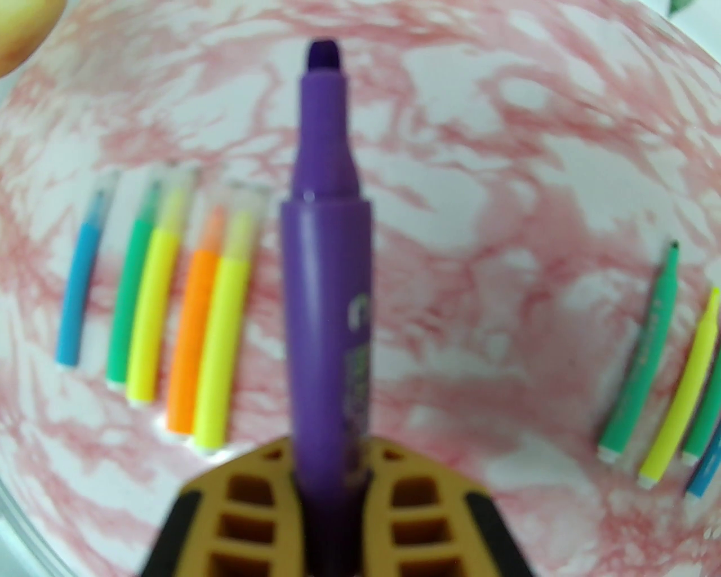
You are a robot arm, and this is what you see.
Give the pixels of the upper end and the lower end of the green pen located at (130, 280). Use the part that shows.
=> (159, 174) and (114, 389)
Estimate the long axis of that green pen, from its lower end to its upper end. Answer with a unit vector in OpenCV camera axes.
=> (0.12, -0.97, 0.19)
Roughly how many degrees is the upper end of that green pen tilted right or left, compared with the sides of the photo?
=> Right by 12°.
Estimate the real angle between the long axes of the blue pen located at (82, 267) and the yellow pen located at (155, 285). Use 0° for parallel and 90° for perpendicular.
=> 0°.
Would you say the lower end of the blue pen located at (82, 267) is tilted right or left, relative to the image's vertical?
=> Left.
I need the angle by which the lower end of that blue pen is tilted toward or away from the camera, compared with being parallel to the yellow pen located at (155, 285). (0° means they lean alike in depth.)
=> 0°.
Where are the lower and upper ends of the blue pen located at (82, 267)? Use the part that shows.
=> (66, 367) and (111, 169)
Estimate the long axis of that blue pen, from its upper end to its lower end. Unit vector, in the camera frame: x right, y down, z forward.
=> (-0.12, 0.97, -0.19)
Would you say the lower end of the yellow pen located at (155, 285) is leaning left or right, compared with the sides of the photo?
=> Left.
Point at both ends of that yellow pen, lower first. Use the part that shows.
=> (138, 405) and (186, 166)
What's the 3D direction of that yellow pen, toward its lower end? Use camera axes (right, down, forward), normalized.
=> (-0.12, 0.97, -0.19)
